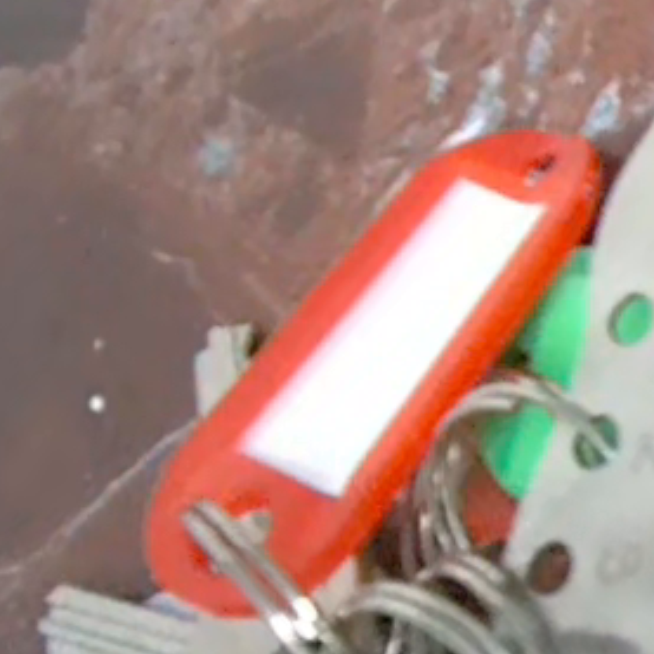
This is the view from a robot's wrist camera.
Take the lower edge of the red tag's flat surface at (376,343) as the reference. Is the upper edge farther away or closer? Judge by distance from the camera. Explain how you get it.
Normal (right, down, forward): [-0.60, -0.49, -0.63]
Result: farther away
